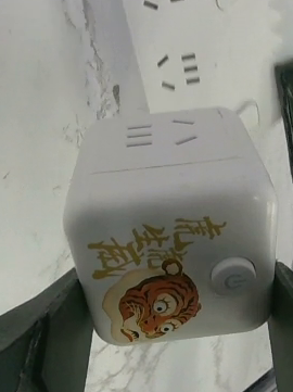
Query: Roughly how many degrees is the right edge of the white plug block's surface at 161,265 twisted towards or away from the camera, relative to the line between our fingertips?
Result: Away by 4 deg.
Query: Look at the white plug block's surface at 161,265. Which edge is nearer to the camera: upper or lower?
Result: Upper.
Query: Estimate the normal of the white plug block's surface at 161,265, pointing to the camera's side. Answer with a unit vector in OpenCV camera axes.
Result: [-0.01, 0.44, -0.90]
